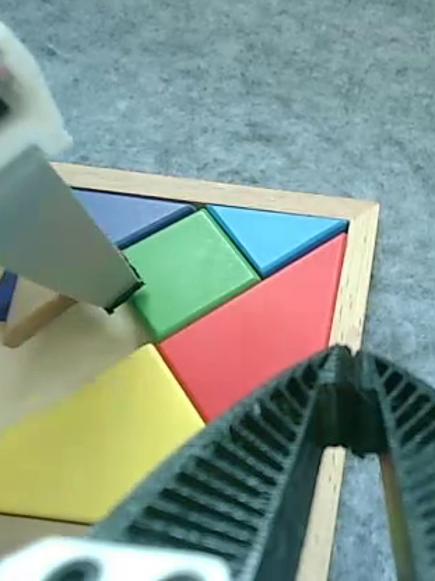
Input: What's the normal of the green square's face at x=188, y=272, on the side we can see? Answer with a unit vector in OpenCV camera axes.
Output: x=-0.15, y=-0.52, z=-0.84
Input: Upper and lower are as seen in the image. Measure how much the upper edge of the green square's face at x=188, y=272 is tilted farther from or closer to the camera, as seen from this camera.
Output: Farther by 33°.
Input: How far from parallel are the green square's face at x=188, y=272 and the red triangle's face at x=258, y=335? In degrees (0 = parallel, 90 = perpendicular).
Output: 1°.
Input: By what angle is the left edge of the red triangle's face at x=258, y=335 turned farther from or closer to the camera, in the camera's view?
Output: Farther by 6°.
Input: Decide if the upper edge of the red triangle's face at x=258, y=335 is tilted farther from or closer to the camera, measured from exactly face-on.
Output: Farther.
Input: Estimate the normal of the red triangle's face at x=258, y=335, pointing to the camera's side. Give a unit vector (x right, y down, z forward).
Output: x=-0.14, y=-0.50, z=-0.85
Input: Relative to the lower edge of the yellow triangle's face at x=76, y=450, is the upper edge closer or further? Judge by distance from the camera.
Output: Further.
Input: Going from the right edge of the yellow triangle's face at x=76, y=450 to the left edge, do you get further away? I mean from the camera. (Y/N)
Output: Y
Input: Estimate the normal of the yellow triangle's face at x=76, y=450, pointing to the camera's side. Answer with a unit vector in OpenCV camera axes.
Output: x=-0.15, y=-0.50, z=-0.85
